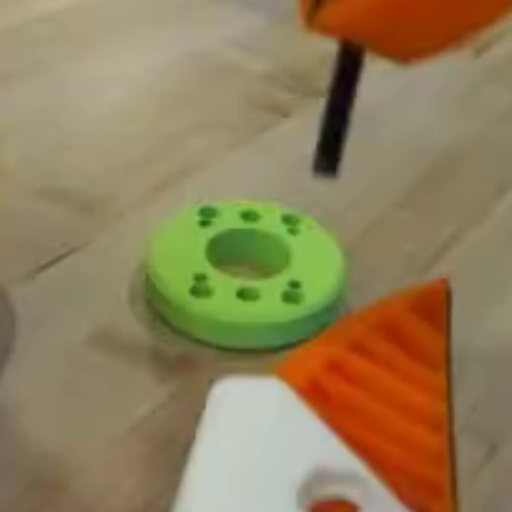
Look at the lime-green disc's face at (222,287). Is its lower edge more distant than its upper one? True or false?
false
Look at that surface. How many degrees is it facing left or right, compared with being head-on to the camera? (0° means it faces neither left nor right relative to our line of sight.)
right by 5 degrees
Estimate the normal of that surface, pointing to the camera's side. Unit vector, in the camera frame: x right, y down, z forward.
x=0.08, y=-0.78, z=-0.62
